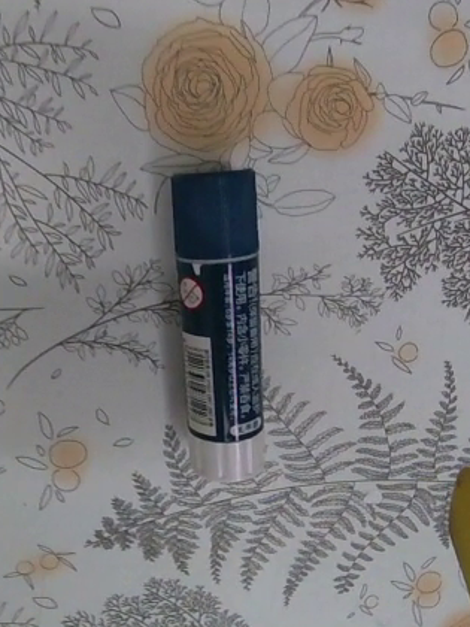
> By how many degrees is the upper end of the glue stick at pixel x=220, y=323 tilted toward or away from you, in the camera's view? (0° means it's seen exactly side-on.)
18° toward me.
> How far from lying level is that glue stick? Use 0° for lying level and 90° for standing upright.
0°.
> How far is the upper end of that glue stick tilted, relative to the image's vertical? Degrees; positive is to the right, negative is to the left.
-4
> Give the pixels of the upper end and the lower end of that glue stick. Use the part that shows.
x=210, y=172 and x=230, y=480
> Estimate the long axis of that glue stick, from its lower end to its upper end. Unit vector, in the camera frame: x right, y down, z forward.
[-0.05, -0.96, -0.27]
